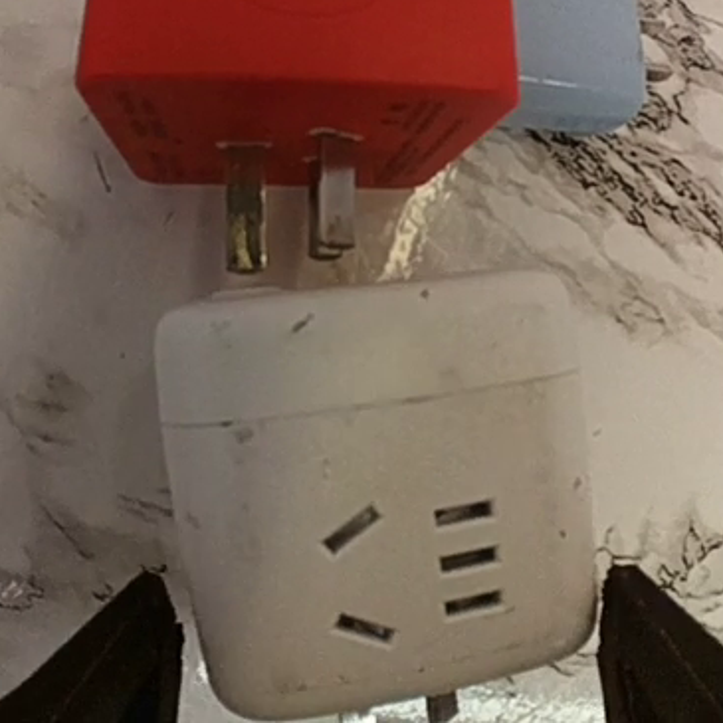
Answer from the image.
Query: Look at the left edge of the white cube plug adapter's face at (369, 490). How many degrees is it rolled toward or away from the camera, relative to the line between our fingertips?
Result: toward by 9°
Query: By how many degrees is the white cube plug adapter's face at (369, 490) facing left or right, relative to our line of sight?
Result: right by 7°
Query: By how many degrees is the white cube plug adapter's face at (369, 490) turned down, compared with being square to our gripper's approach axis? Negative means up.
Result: -36
